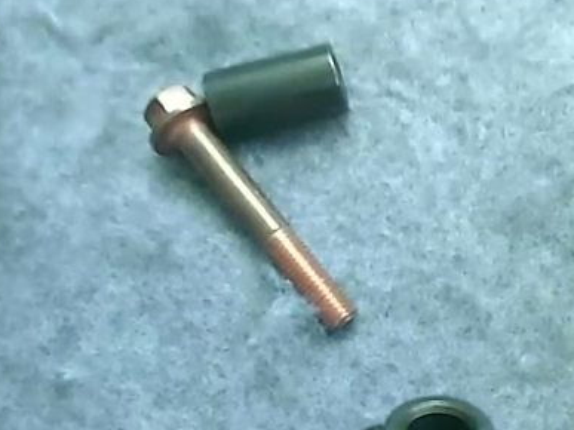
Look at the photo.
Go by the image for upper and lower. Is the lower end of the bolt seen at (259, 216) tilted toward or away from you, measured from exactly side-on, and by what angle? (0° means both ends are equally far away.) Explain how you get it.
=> Ends: lower (349, 323); upper (156, 95)
Axis, upper to lower (right, down, forward): (0.61, 0.75, -0.26)
Result: Toward me by 17°
